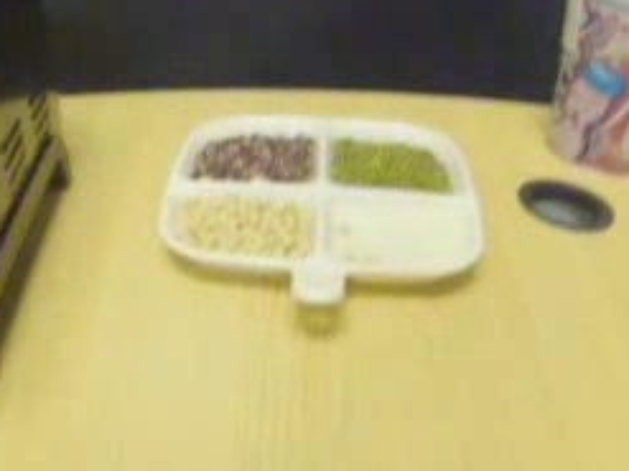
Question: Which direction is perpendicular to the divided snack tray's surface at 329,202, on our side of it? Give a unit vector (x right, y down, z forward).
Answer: [0.02, -0.82, -0.57]

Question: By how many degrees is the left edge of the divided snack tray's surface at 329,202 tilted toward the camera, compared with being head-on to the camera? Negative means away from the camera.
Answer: 3

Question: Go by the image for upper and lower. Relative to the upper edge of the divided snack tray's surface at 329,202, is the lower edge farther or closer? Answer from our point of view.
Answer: closer

